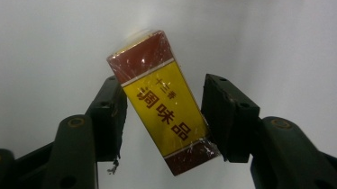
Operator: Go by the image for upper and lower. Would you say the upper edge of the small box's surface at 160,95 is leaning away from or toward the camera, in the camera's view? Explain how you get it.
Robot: Normal (right, down, forward): (0.16, 0.32, -0.93)
Result: Toward
